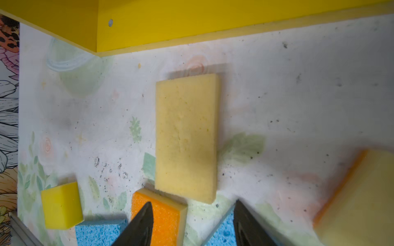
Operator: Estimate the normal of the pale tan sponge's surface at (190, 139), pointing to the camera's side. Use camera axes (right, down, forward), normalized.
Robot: x=-0.42, y=-0.02, z=-0.91
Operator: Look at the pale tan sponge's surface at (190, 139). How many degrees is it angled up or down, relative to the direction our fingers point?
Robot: up by 26°
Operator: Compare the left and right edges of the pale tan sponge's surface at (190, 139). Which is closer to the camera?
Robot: the right edge
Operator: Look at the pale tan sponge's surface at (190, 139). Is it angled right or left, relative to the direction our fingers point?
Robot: left
